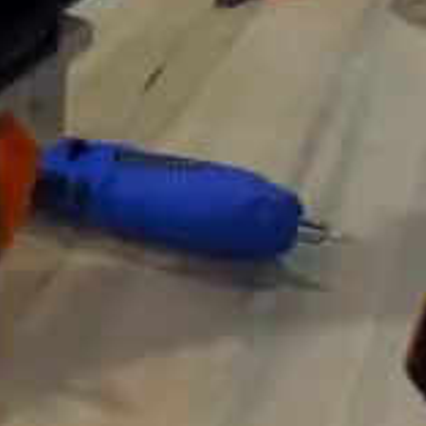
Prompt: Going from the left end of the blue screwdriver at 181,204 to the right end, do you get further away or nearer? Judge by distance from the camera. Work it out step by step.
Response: Ends: right 332,236; left 38,174
Axis, left to right (right, down, forward): [0.97, 0.22, -0.14]
Result: Nearer

